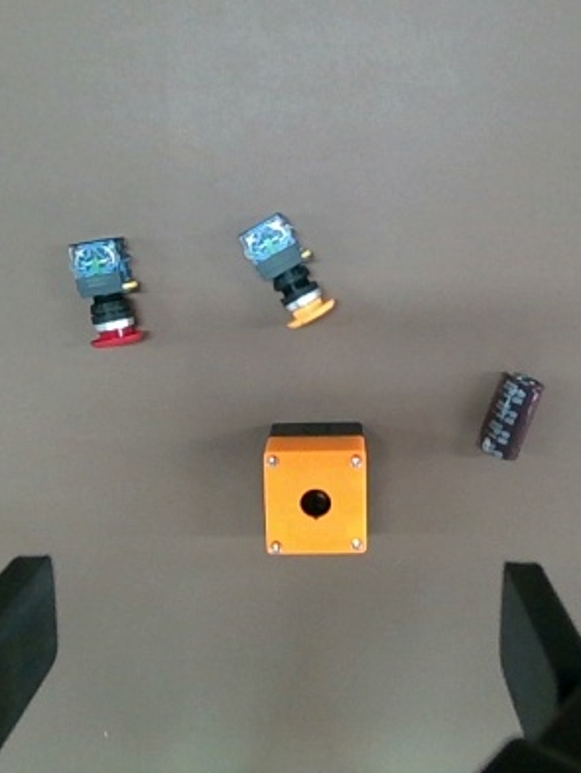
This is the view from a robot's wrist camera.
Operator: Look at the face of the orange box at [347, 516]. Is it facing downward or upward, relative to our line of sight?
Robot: Down.
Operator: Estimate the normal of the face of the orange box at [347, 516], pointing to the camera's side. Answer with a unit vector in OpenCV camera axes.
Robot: x=-0.07, y=0.28, z=-0.96
